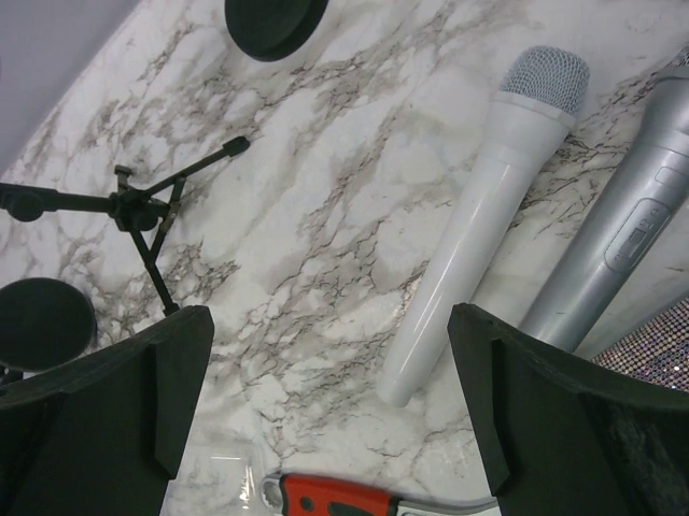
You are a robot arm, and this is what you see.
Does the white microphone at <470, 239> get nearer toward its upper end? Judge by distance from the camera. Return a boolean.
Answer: True
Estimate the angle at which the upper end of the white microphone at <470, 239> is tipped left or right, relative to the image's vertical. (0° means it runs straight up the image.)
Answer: 27 degrees right
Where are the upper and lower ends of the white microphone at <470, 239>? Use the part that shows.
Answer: <565, 51> and <385, 401>
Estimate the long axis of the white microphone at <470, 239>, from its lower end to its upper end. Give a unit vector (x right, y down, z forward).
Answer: x=0.36, y=-0.87, z=-0.33
